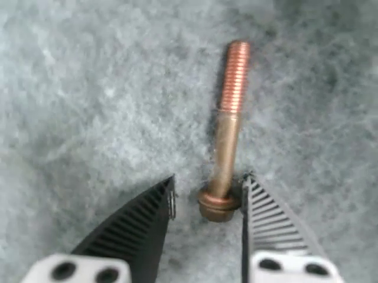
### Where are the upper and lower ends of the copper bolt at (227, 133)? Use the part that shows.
(241, 41) and (214, 221)

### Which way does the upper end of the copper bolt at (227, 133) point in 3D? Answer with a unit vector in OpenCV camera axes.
[0.10, -0.95, -0.30]

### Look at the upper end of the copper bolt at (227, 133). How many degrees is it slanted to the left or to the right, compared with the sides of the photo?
9 degrees right.

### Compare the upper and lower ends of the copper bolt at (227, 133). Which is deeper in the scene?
Lower.

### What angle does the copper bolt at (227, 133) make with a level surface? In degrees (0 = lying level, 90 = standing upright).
0 degrees.

